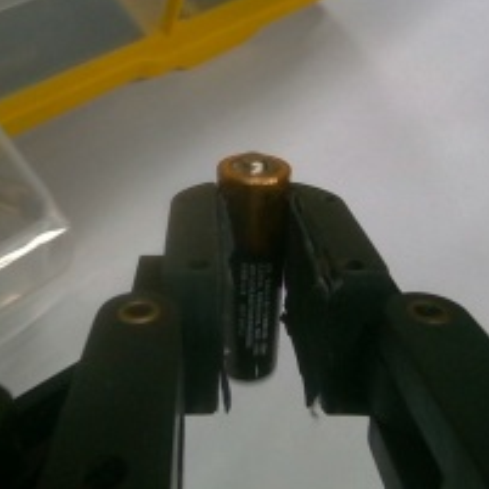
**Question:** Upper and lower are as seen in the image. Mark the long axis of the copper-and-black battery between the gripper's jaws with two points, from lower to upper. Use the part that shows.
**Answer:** (251, 379) and (260, 154)

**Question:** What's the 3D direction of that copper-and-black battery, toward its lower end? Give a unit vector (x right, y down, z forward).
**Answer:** x=-0.03, y=0.92, z=0.38

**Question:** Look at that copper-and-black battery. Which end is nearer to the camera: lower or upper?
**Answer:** Upper.

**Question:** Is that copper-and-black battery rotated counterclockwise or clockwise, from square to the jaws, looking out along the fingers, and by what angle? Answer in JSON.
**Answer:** {"direction": "none", "degrees": 0}

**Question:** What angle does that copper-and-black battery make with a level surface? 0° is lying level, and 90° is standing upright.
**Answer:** 43 deg.

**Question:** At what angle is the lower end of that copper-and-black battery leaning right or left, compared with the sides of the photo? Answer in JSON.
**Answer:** {"direction": "left", "degrees": 2}

